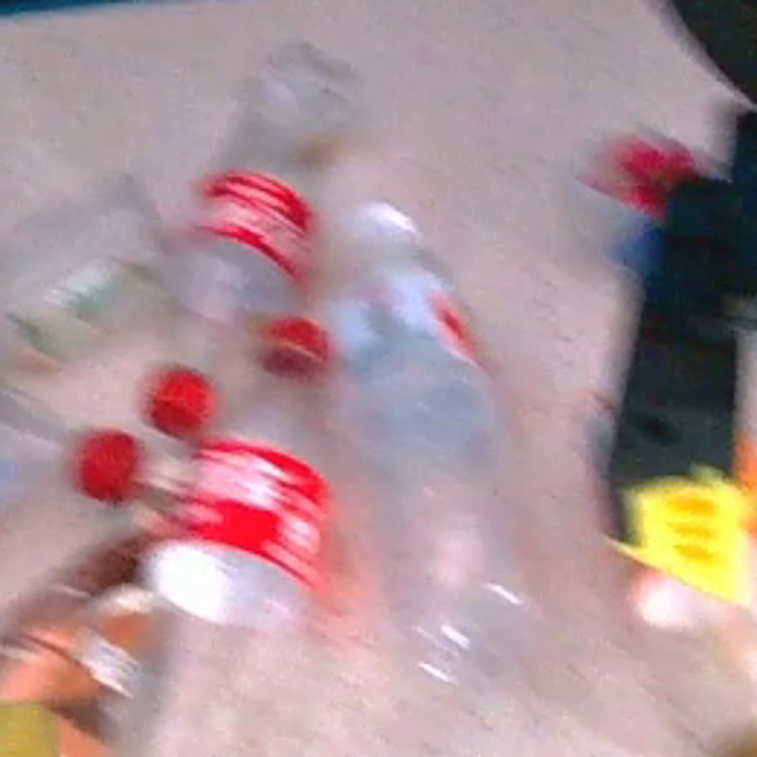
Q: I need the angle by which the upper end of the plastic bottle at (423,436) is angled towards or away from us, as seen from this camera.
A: 35 deg away from us.
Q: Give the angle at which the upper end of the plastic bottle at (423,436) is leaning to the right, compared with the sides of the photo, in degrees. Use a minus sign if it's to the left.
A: -11
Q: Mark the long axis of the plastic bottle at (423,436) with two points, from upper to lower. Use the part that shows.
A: (377,202) and (471,676)
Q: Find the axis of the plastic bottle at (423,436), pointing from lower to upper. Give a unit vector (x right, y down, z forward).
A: (-0.14, -0.79, 0.60)
